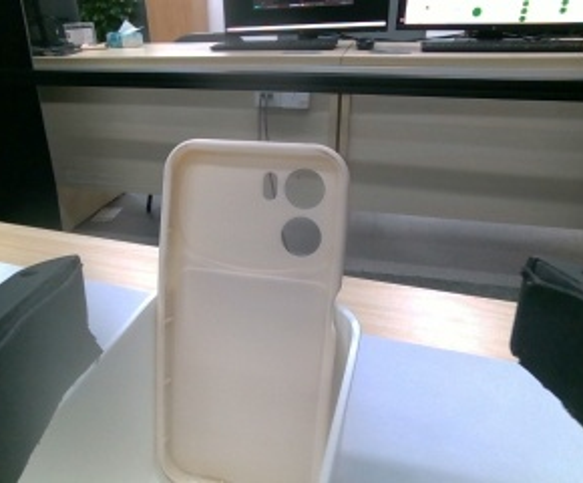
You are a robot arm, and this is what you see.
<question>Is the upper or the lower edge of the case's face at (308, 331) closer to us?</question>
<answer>the upper edge</answer>
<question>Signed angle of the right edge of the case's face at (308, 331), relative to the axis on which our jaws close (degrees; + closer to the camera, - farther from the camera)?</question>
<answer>12</answer>
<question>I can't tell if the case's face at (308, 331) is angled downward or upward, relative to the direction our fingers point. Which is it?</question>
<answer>upward</answer>
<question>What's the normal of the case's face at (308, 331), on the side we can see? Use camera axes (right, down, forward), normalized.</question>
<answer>(-0.14, 0.13, -0.98)</answer>
